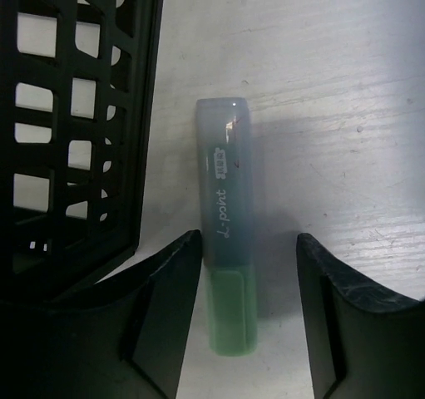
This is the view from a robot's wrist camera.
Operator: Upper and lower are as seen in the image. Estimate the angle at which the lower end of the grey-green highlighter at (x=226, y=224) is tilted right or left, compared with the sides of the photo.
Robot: 2 degrees right
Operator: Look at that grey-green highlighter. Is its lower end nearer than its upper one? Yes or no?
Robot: no
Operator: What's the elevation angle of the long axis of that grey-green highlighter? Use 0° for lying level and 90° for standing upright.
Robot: 3 degrees
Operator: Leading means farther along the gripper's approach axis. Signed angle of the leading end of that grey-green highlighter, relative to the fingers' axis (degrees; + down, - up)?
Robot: -45
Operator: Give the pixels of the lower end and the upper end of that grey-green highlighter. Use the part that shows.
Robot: (x=230, y=356) and (x=223, y=97)
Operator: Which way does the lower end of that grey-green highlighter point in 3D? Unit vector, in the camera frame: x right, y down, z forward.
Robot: x=0.03, y=1.00, z=0.09
